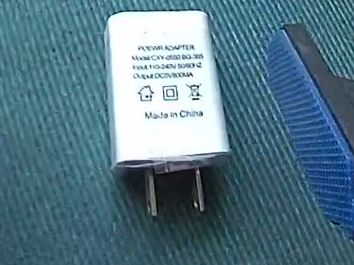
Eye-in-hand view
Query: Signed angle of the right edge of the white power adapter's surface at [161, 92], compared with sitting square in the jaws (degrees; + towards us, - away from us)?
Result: -3
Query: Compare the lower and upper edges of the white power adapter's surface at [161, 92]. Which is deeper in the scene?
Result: The upper edge.
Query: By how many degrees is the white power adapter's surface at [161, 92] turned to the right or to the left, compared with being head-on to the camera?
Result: To the right by 8°.
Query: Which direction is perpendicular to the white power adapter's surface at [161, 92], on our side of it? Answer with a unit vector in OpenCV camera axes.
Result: x=0.16, y=-0.24, z=-0.96
